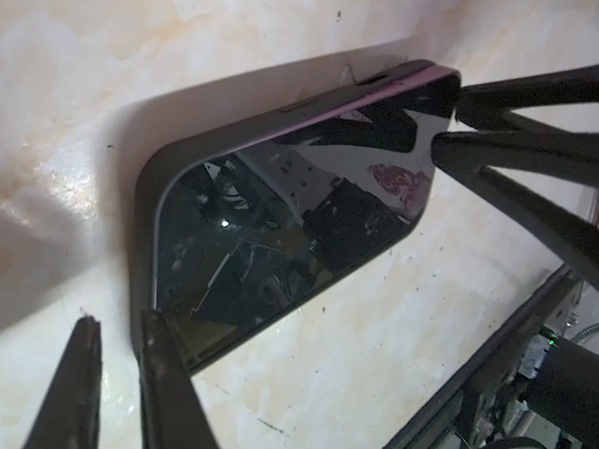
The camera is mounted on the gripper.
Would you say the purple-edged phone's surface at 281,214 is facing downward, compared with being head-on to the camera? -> yes
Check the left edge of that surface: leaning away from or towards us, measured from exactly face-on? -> towards
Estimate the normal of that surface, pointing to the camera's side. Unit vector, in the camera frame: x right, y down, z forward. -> x=0.76, y=0.43, z=-0.49
